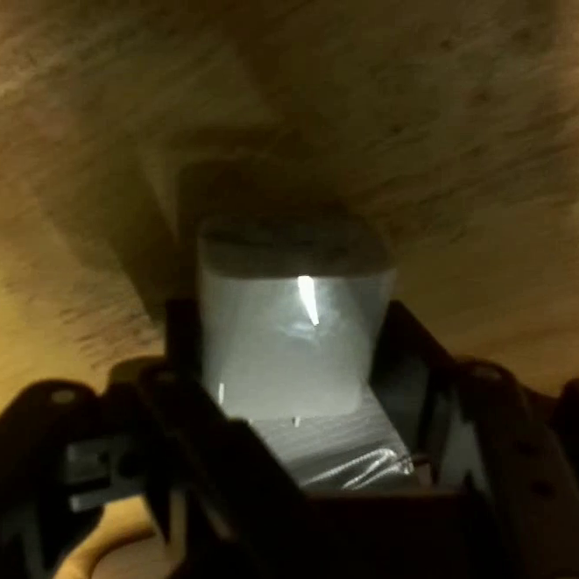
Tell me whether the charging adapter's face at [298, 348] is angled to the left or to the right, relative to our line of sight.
to the right
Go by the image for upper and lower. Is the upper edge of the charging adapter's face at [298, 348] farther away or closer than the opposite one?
closer
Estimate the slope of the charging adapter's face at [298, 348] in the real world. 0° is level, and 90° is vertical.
4 degrees
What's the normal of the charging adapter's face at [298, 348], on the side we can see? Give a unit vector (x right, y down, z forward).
[0.22, 0.52, -0.82]
